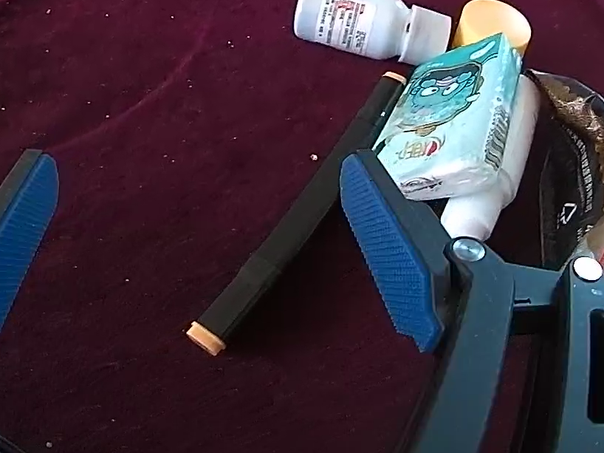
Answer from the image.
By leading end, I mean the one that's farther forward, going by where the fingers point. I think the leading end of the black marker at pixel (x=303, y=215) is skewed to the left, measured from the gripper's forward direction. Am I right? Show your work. Ends: upper (x=394, y=74); lower (x=198, y=346)
Axis, lower to upper (right, down, forward): x=0.52, y=-0.75, z=0.42
Fingers: x=-0.21, y=-0.62, z=0.76
Result: No
